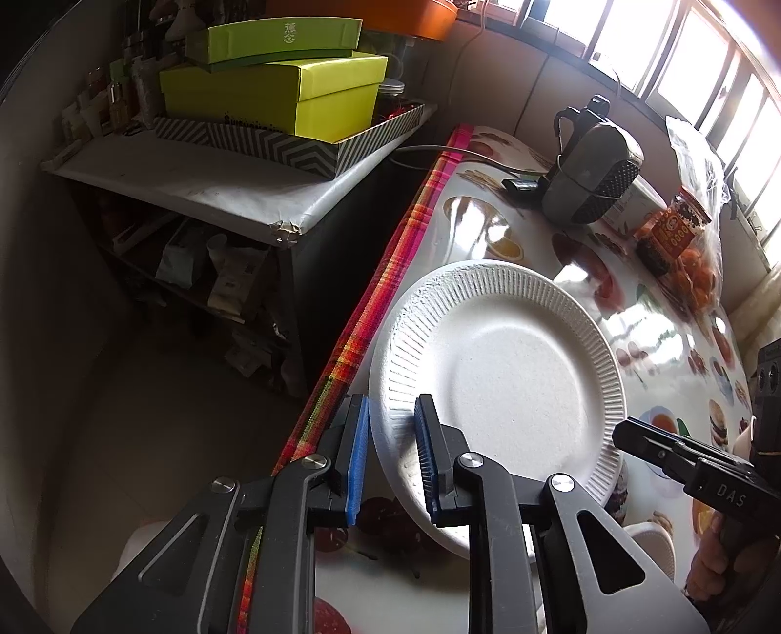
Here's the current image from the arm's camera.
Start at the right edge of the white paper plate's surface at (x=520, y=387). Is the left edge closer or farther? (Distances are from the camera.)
Closer.

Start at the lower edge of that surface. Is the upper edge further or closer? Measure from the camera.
Further.

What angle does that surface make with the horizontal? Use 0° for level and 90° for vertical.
5°.

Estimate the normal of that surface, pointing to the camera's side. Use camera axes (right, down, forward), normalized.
x=0.22, y=-0.49, z=-0.85

